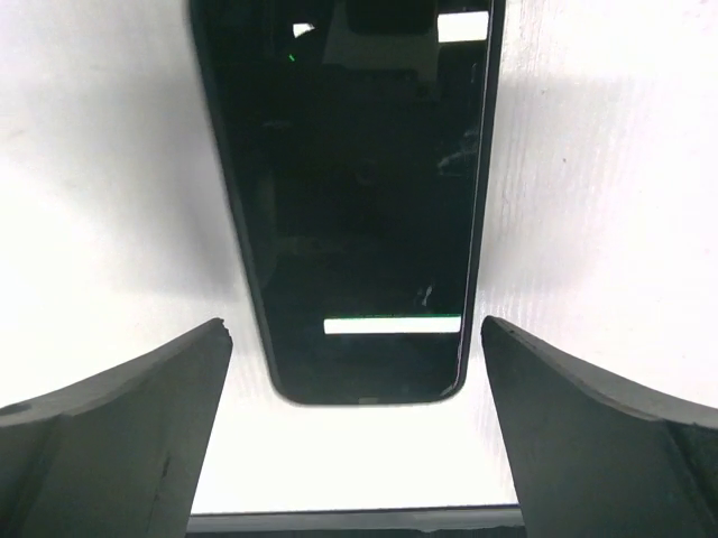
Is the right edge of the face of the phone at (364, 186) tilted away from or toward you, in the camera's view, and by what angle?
2 degrees toward me
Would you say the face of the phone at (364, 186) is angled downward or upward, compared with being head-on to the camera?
Downward
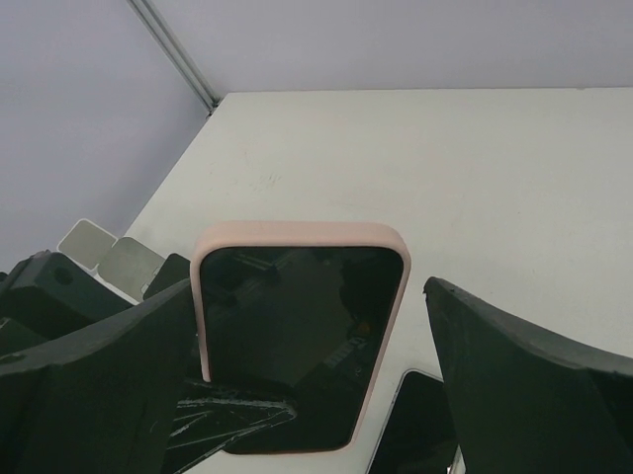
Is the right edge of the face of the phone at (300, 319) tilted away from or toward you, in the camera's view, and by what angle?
4 degrees away from me
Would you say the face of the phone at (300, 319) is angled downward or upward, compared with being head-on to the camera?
Downward
